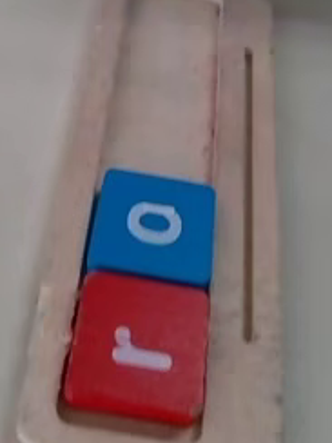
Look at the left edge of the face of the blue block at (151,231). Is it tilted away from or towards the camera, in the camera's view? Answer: Towards.
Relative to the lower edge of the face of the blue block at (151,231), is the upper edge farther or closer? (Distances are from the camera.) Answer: Farther.
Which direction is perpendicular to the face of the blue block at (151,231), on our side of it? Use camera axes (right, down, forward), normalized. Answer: [0.17, -0.52, -0.84]
